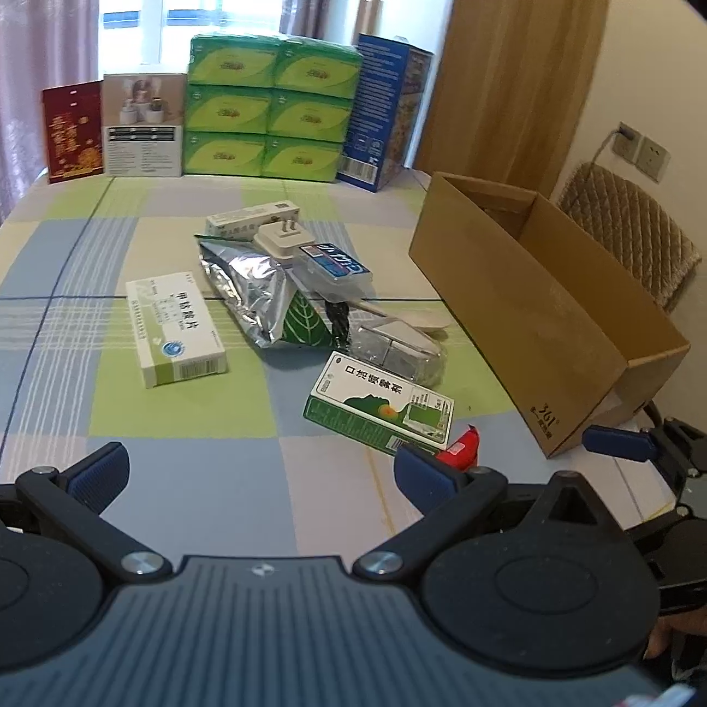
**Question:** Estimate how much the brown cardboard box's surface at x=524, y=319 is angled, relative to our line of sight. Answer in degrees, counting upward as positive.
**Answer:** -5

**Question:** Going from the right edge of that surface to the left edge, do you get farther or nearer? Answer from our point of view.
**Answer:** farther

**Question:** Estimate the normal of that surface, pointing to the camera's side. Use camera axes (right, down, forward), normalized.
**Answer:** (-0.91, 0.11, -0.41)

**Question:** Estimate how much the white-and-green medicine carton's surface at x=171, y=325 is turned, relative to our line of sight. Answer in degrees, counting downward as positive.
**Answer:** -47

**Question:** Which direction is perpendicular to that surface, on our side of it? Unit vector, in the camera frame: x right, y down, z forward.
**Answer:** (0.26, -0.69, -0.68)

